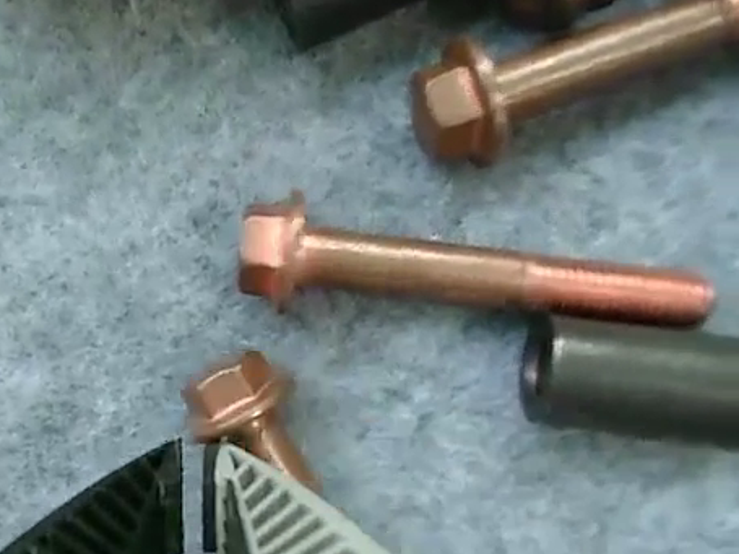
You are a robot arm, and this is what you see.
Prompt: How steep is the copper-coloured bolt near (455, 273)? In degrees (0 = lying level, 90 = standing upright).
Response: 5 deg.

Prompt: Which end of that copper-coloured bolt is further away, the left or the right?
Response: Right.

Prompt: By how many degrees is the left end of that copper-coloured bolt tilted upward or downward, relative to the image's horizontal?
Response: 7 deg up.

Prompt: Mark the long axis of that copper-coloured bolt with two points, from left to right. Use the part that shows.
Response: (240, 246) and (713, 306)

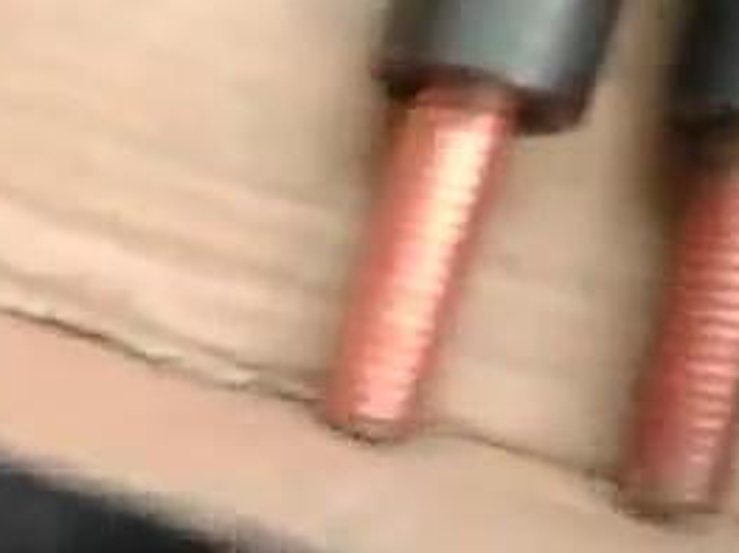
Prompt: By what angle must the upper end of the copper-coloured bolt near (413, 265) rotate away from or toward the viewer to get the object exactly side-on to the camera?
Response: Turn it 9 deg toward the viewer.

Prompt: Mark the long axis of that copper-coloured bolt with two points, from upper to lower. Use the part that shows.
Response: (469, 79) and (361, 438)

